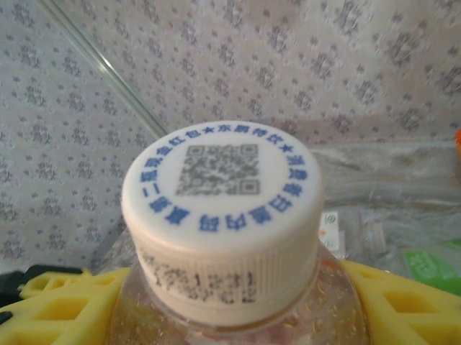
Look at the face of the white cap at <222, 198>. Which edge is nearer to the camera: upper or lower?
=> Lower.
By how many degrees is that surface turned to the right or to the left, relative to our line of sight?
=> 4 deg left.
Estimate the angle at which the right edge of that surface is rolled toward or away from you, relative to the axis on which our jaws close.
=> 1 deg toward.
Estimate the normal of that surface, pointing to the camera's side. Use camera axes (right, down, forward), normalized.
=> x=-0.03, y=-0.74, z=-0.67
